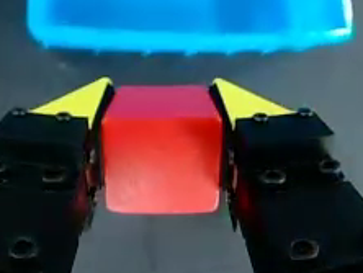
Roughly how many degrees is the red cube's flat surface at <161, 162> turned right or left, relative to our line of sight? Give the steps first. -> Normal (right, down, forward): x=0.10, y=0.39, z=-0.92
Result: right by 3°
